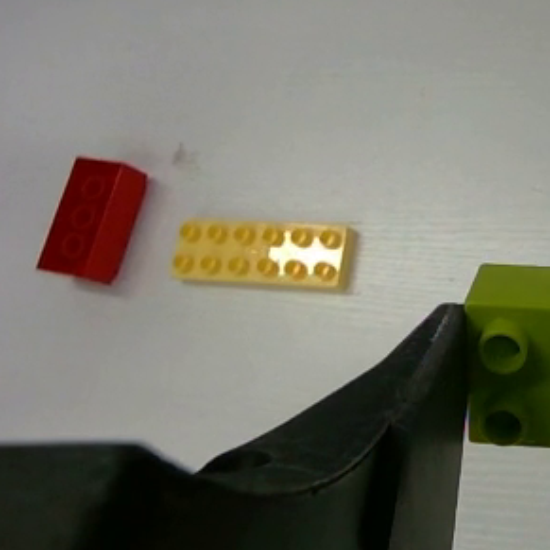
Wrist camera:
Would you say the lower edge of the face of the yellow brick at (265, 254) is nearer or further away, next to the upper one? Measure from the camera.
nearer

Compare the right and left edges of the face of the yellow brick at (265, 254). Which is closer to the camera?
the right edge

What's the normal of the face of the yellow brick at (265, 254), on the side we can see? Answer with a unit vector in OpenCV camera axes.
x=-0.50, y=-0.21, z=-0.84

